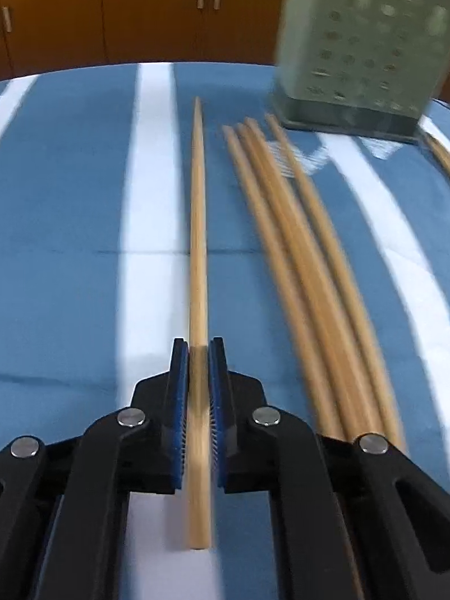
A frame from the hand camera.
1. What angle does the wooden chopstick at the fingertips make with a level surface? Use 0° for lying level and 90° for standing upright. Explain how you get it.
Ends: upper (197, 98); lower (199, 549)
Axis, lower to upper (right, down, forward): x=-0.05, y=-0.87, z=0.50
Up: x=0.12, y=-0.50, z=-0.86
Result: 0°
